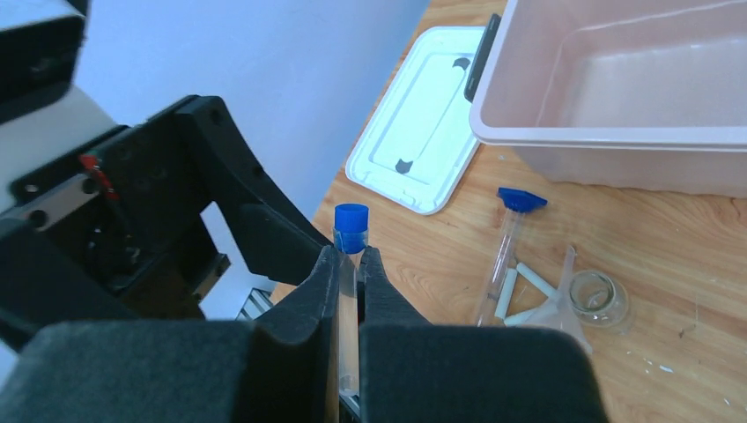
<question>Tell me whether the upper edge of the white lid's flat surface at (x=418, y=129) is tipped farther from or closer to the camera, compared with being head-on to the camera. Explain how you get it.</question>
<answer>Normal (right, down, forward): [-0.60, -0.36, -0.71]
Result: farther</answer>
